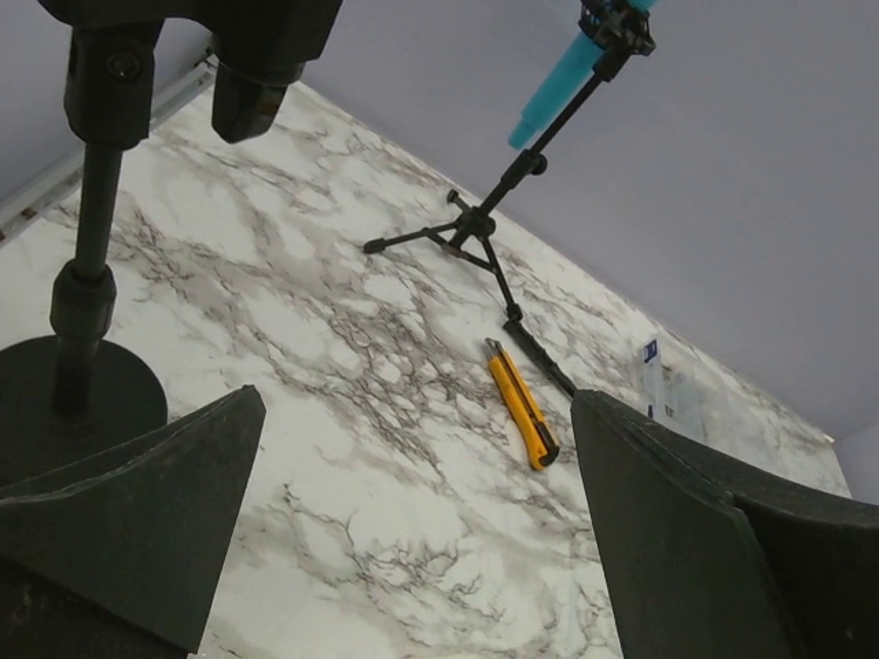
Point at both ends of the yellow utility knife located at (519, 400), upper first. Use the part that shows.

(488, 338) and (552, 464)

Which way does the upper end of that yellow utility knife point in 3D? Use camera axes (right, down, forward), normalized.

(-0.39, -0.83, 0.41)

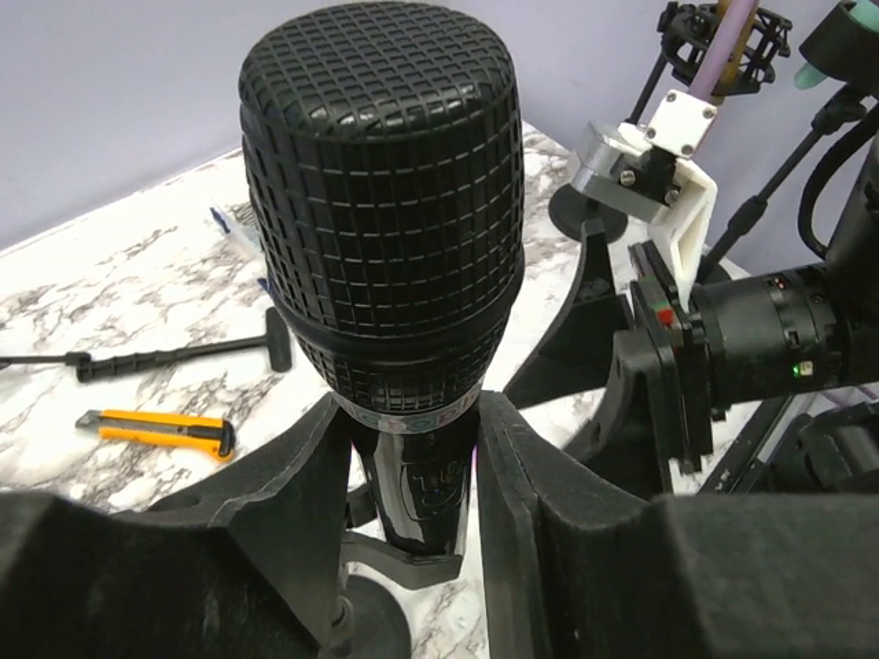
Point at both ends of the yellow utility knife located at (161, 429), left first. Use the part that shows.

(77, 419) and (236, 439)

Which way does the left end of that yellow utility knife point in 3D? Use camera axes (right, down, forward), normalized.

(-0.99, -0.12, -0.01)

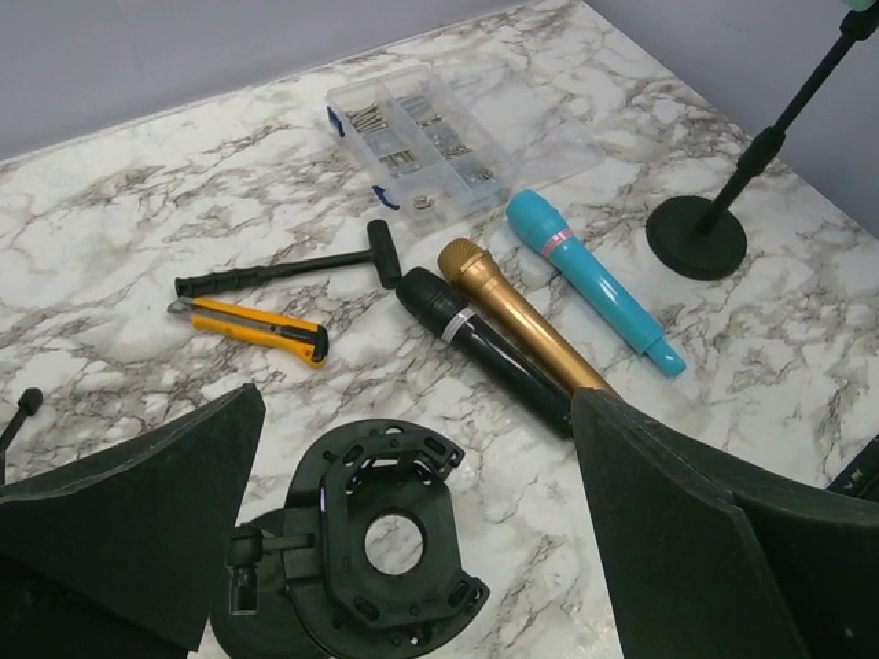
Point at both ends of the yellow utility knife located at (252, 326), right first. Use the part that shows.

(329, 346) and (169, 305)

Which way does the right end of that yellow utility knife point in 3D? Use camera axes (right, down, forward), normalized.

(0.97, 0.24, -0.03)

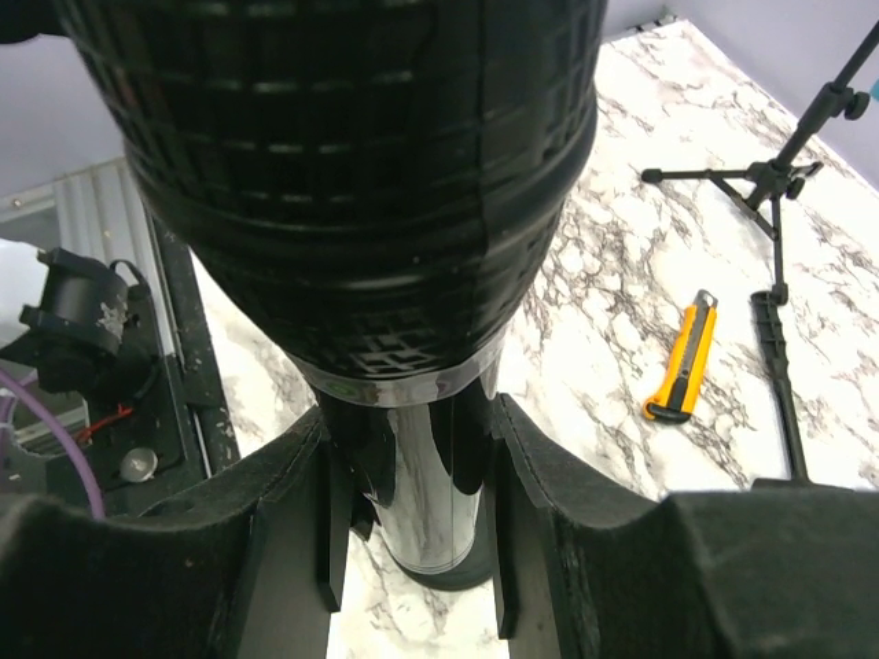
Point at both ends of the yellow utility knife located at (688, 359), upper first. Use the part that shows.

(710, 292) and (666, 425)

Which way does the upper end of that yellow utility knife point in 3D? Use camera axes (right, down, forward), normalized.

(0.47, -0.77, 0.43)

